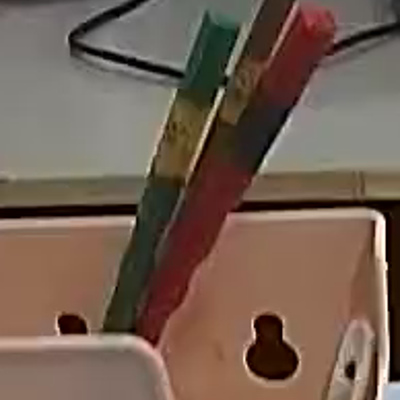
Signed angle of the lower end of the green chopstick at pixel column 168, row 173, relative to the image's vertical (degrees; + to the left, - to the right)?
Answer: 19
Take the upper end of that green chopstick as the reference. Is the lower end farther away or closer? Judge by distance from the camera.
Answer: farther away
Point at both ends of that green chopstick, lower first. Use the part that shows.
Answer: column 113, row 334 and column 226, row 14
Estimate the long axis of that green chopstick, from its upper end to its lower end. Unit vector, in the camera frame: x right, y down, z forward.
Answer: (-0.30, 0.81, 0.51)
